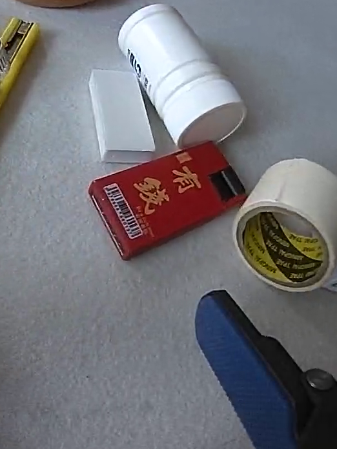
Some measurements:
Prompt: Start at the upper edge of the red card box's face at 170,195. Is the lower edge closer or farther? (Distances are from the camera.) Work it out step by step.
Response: Normal (right, down, forward): [0.39, -0.39, -0.83]
Result: closer

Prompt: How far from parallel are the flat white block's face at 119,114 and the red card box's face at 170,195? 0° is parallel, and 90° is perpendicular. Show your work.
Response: Normal (right, down, forward): [0.36, -0.41, -0.84]
Other normal: [0.39, -0.39, -0.83]
Result: 2°

